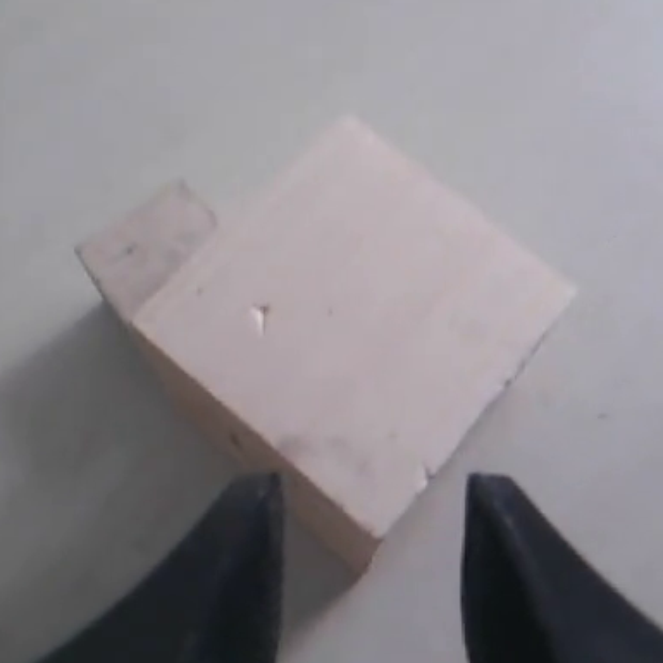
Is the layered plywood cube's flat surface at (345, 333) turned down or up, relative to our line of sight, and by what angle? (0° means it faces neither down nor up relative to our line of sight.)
19 degrees up
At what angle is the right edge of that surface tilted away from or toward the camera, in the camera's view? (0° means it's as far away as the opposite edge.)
4 degrees away from the camera
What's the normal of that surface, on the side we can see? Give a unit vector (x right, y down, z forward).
x=0.06, y=-0.33, z=-0.94
